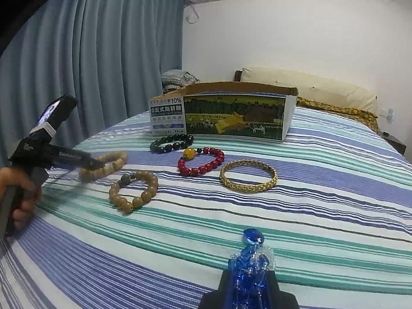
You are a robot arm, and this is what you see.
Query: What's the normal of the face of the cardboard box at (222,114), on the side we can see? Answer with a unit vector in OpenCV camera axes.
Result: [-0.36, 0.39, -0.85]
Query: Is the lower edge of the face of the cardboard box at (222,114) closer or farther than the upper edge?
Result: farther
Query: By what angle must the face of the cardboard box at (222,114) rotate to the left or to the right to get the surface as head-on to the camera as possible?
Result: turn it 18 degrees to the right
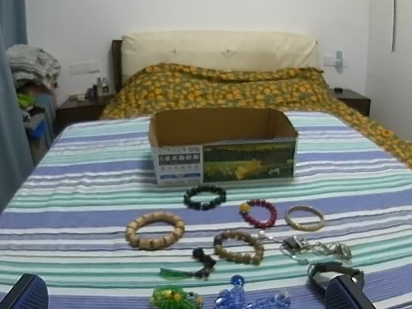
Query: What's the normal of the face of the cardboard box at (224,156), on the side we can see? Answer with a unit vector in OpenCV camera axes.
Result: [0.12, 0.38, -0.92]
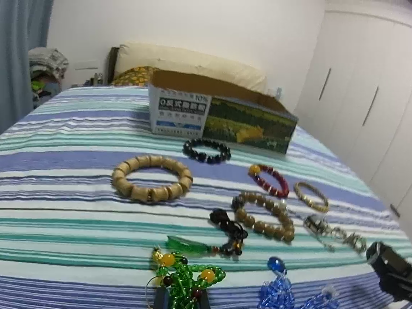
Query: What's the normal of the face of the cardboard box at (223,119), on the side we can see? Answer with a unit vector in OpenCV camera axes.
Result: [0.22, 0.46, -0.86]
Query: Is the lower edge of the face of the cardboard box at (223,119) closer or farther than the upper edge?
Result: farther
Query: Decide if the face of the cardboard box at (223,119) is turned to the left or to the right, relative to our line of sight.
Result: to the right
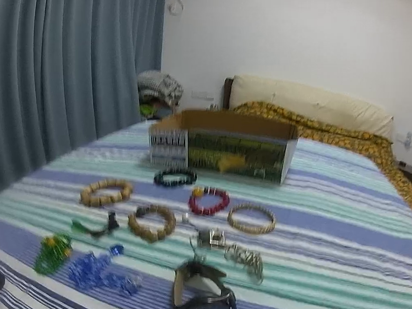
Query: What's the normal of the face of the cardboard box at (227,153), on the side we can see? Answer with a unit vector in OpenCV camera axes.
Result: [-0.31, 0.28, -0.91]
